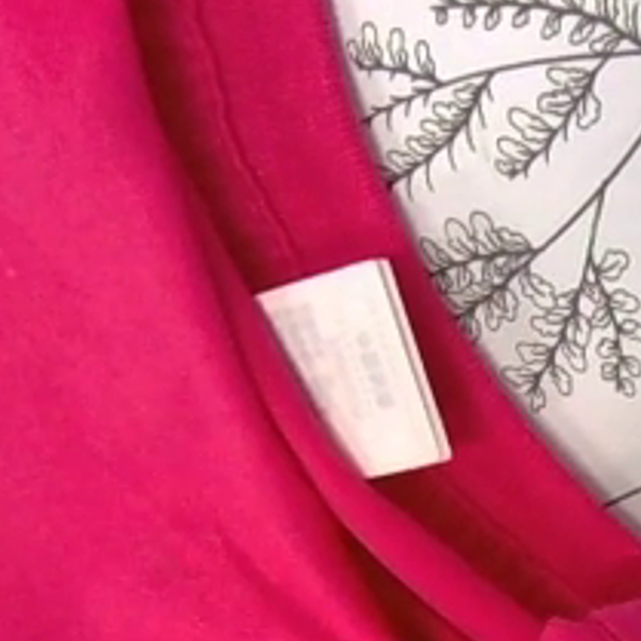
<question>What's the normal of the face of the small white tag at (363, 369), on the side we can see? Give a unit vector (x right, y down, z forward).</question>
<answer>x=-0.53, y=0.21, z=-0.82</answer>
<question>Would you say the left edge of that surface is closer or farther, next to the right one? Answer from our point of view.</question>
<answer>Farther.</answer>
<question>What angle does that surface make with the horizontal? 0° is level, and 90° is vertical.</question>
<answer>4°.</answer>
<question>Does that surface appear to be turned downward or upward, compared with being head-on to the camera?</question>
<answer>Downward.</answer>
